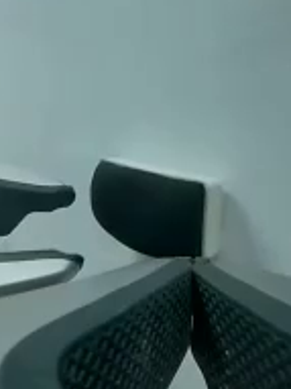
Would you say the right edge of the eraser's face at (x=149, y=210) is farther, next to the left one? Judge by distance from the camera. no
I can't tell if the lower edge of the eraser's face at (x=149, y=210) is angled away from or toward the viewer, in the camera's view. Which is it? away
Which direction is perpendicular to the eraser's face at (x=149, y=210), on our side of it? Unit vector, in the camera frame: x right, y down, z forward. x=-0.72, y=0.10, z=-0.69
